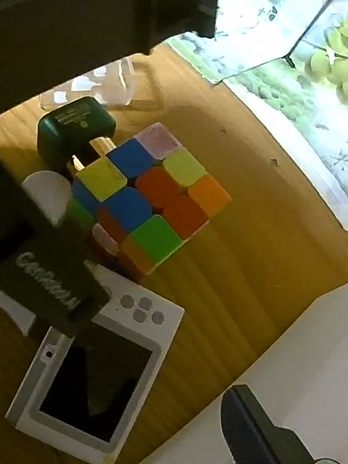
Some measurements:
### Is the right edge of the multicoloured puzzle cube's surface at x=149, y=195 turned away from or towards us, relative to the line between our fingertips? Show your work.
Normal (right, down, forward): (0.32, -0.34, -0.88)
Line between the fingertips: (0.99, 0.02, 0.17)
Result: away from us

